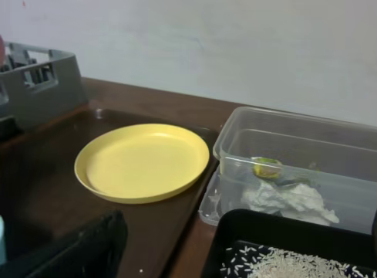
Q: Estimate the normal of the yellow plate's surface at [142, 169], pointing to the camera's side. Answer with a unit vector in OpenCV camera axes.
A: [-0.02, -0.85, -0.53]
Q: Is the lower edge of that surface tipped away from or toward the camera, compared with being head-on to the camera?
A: toward
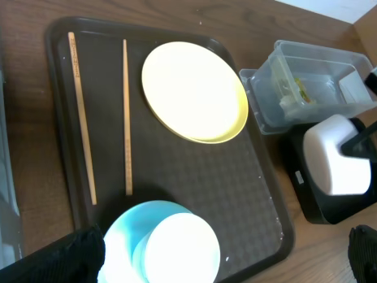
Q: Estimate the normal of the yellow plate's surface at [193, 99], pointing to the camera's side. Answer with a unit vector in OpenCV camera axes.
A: [0.39, -0.38, -0.84]
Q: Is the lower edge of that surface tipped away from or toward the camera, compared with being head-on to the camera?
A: toward
